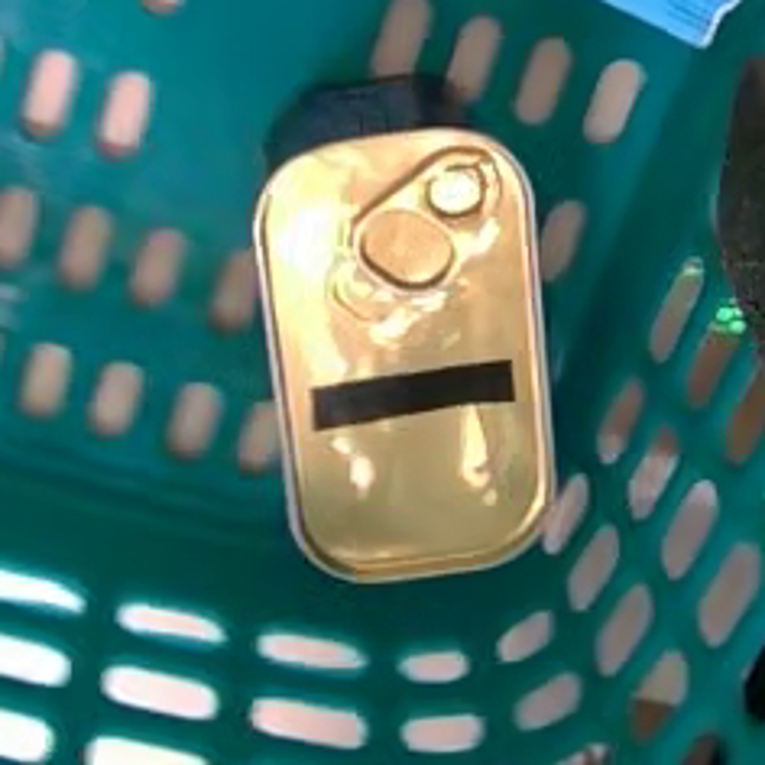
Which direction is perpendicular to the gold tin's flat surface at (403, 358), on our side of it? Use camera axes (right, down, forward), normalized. [0.09, 0.50, -0.86]
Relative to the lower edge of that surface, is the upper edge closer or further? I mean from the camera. closer
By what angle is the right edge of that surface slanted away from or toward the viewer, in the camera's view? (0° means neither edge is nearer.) 7° away
